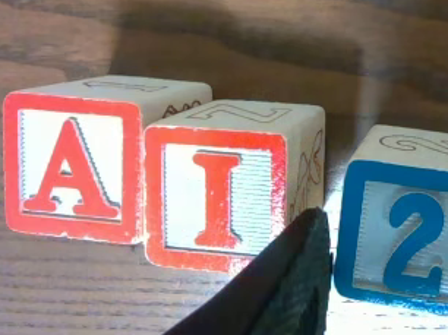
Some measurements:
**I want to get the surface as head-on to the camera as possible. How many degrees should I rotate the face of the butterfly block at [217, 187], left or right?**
Turn it right by 27 deg

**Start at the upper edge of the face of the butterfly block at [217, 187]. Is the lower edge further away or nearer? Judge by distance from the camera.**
Further away

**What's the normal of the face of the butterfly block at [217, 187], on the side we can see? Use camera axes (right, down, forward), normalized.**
[-0.43, 0.24, -0.87]

